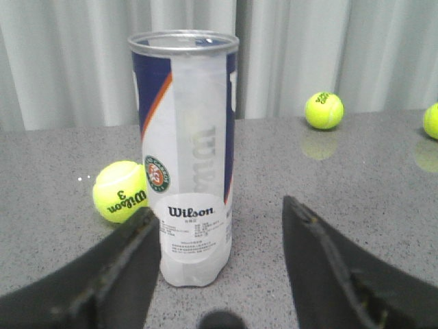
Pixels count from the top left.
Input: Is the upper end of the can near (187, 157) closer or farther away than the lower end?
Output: Closer
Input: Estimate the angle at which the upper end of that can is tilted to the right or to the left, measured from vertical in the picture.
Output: 6° left
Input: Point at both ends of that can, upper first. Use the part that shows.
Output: (175, 30) and (199, 286)
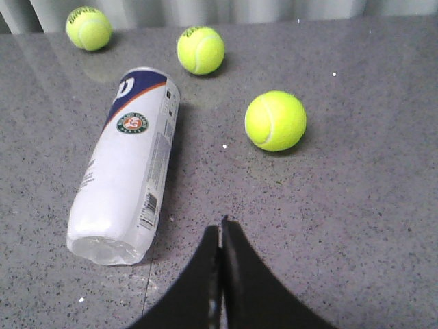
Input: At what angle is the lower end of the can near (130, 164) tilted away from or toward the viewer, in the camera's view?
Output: 39° toward
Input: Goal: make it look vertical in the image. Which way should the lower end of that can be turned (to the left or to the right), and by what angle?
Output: Turn it 16° right
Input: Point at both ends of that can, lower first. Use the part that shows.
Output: (100, 264) and (157, 70)
